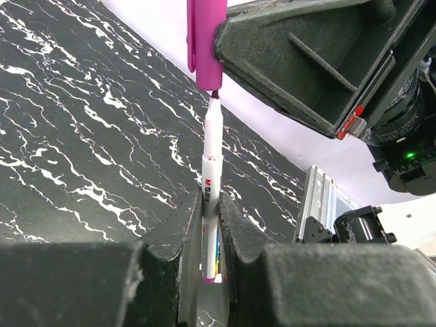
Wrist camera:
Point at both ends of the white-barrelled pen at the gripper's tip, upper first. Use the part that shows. [216, 92] and [207, 283]
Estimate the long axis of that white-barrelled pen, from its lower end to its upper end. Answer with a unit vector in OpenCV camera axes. (0.05, -0.86, -0.50)
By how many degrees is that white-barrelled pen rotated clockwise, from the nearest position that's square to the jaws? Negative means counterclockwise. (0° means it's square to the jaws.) 2
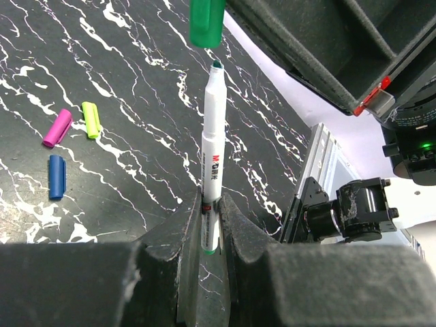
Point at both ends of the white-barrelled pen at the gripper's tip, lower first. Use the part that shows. [208, 253] and [217, 60]
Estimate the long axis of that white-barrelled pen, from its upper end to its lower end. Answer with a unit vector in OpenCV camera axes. (-0.05, 0.74, 0.67)
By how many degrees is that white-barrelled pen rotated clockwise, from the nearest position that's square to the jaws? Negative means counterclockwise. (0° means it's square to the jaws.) 2
